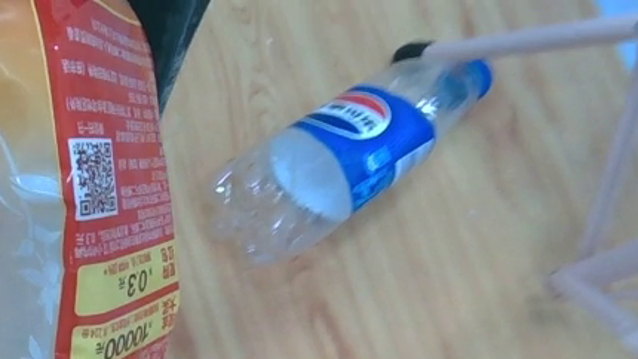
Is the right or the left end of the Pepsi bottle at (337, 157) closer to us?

the left end

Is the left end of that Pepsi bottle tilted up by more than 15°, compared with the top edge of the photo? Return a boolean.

false

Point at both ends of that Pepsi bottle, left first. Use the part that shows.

(220, 242) and (479, 53)

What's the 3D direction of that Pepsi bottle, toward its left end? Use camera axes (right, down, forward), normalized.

(-0.56, 0.41, -0.72)

